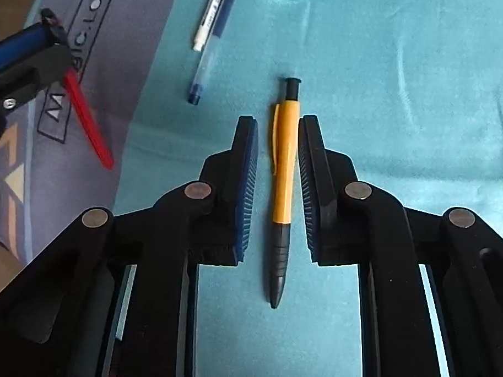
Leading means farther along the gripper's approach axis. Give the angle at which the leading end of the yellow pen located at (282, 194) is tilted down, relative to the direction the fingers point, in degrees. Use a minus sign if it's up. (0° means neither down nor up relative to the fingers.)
-53
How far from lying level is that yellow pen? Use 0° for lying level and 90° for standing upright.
0 degrees
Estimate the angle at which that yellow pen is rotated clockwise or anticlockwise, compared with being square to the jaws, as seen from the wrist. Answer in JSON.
{"direction": "clockwise", "degrees": 4}
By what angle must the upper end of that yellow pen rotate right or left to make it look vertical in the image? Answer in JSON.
{"turn": "left", "degrees": 3}
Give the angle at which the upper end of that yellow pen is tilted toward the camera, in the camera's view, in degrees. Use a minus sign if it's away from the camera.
4
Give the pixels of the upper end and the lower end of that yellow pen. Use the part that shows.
(289, 77) and (275, 308)
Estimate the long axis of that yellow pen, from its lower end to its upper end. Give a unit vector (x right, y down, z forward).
[0.07, -1.00, -0.06]
